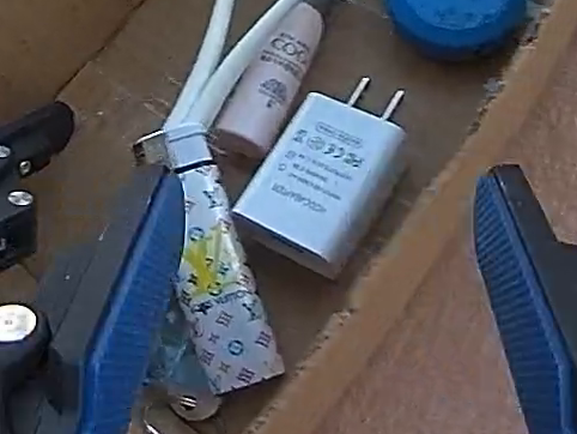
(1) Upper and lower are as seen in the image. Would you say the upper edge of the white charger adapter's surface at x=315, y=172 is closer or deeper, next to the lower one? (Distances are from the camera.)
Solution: Deeper
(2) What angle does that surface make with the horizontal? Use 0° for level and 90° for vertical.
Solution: 4 degrees
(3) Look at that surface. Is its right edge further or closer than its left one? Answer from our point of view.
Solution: Closer
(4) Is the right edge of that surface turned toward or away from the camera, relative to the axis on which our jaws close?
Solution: Toward
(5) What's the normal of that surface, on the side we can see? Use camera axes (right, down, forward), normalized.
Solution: x=-0.21, y=-0.37, z=-0.91
